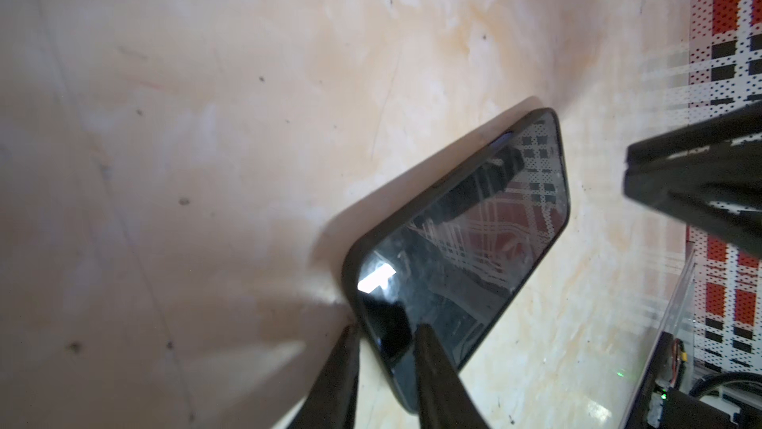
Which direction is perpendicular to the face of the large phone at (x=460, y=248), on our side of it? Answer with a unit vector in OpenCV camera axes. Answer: [0.54, 0.14, -0.83]
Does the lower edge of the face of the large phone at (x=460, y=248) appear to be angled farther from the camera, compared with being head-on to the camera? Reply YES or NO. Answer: YES
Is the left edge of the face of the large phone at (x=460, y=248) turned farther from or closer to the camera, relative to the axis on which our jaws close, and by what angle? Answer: 33° closer
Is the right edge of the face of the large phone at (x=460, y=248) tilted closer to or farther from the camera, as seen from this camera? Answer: farther
